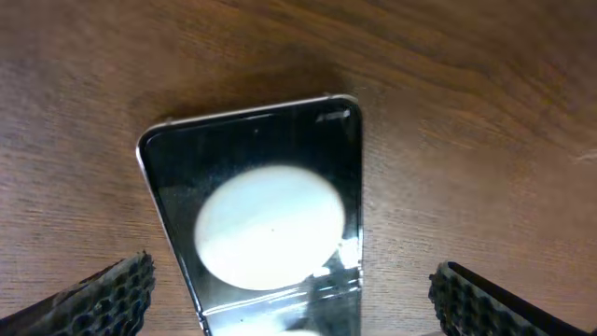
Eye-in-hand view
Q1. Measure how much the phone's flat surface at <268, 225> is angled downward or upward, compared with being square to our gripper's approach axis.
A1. 0°.

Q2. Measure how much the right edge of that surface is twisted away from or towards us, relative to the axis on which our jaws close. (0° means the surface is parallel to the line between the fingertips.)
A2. 15° away from us.

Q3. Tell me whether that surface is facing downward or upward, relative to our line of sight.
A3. Downward.

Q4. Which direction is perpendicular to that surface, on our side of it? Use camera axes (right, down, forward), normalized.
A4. (0.26, 0.42, -0.87)

